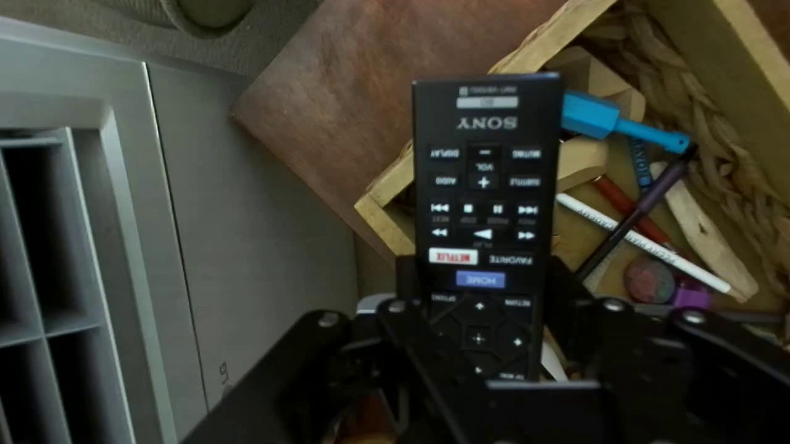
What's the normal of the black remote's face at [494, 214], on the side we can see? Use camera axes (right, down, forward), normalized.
[-0.17, 0.28, -0.94]
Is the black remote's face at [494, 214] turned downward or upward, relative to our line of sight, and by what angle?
15° down
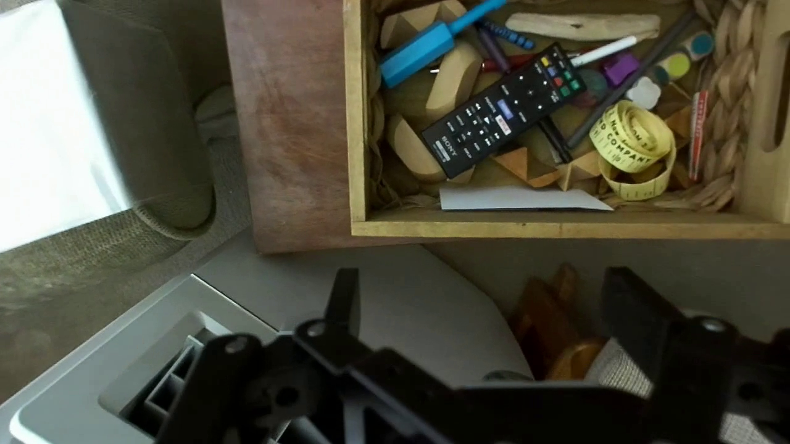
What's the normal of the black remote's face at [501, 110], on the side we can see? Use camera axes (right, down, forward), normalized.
[-0.07, 0.21, -0.97]
